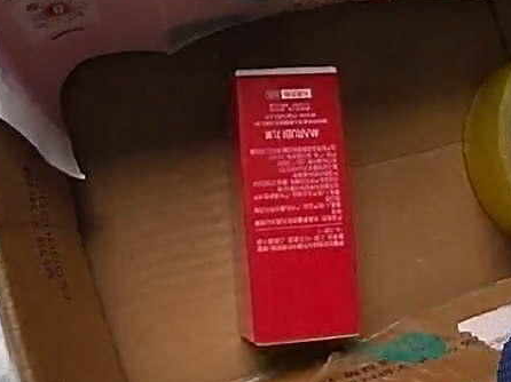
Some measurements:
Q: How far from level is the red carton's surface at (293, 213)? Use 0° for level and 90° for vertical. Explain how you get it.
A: Normal (right, down, forward): x=0.12, y=-0.11, z=-0.99
Up: x=0.07, y=-0.09, z=-0.99
Result: 3 degrees.
